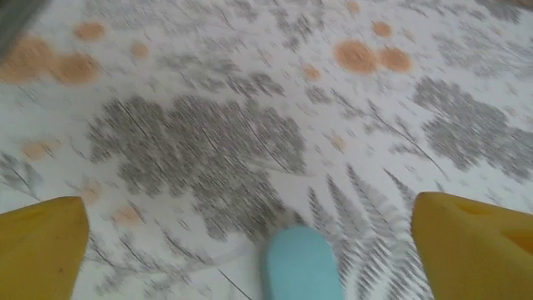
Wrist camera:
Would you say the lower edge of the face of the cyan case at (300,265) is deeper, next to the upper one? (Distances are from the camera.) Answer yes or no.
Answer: no
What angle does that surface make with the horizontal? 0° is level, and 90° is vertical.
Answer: 3°
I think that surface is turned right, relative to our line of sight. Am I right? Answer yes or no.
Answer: yes
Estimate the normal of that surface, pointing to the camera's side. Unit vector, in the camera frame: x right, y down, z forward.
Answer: x=0.20, y=-0.44, z=-0.88
